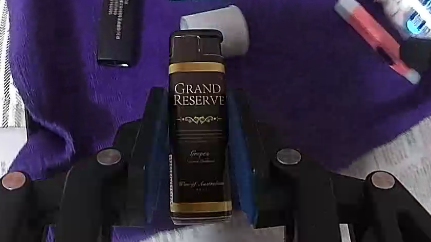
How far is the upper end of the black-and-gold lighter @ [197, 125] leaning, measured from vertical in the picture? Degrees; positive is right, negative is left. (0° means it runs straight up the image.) -1
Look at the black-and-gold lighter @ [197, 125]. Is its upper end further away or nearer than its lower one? Further away.
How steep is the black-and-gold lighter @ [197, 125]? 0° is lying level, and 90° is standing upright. 4 degrees.
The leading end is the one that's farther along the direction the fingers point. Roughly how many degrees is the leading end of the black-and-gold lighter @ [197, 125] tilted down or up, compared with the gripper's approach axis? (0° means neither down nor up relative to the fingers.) 46 degrees up.
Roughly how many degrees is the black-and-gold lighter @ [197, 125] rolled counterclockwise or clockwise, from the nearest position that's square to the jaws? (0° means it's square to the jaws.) 1 degree counterclockwise.
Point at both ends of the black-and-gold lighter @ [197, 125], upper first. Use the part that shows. [196, 26] and [199, 223]
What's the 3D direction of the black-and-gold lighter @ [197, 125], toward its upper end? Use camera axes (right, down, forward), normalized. [-0.03, -0.99, 0.16]
